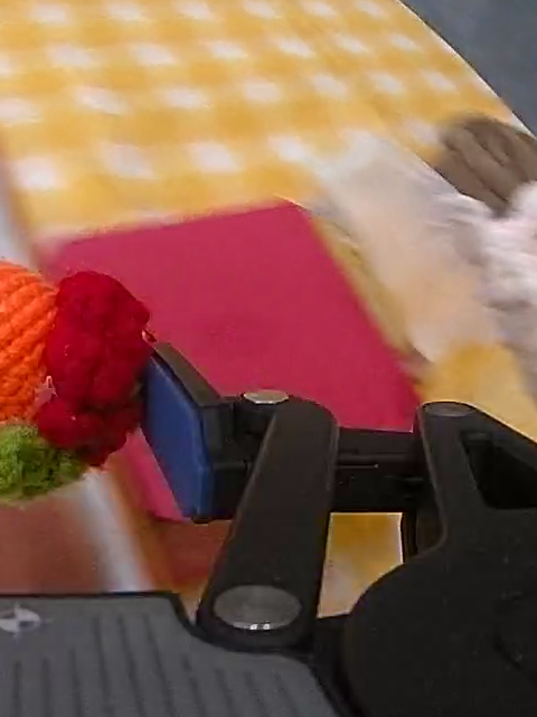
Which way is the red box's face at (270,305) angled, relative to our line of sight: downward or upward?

Upward.

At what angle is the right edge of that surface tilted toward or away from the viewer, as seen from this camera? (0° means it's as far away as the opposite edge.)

22 degrees away from the viewer.

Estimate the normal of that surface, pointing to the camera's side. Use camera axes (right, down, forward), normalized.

x=0.32, y=-0.48, z=-0.82

